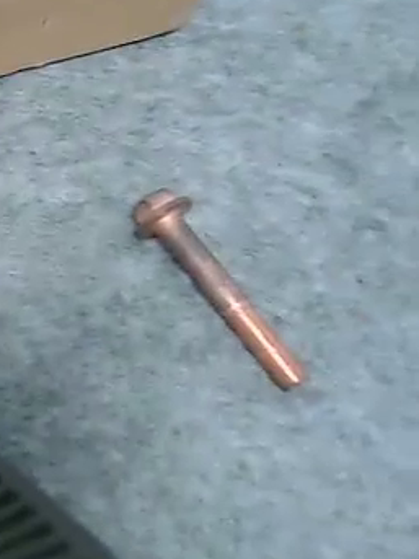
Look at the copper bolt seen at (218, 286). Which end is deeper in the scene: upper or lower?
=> the upper end
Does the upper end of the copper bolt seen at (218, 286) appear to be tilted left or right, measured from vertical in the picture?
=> left
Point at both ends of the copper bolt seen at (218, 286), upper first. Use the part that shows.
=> (146, 196) and (297, 384)
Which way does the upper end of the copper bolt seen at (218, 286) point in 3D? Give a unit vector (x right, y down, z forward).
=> [-0.58, -0.79, 0.21]
